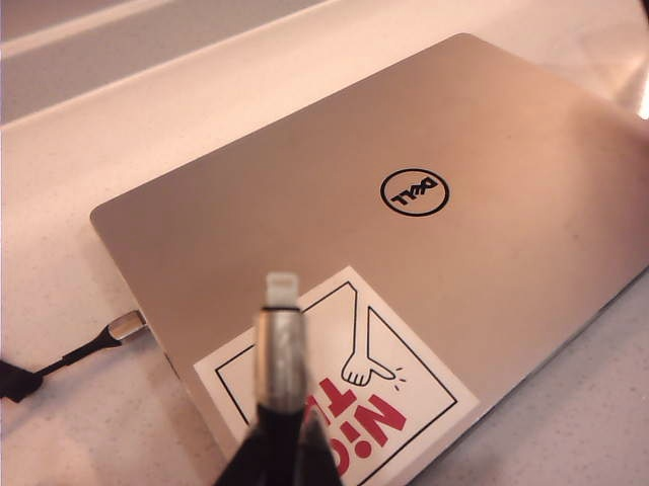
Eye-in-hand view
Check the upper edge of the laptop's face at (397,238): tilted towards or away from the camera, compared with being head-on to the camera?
away
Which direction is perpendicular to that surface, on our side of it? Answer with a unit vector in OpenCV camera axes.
(-0.06, -0.63, -0.78)
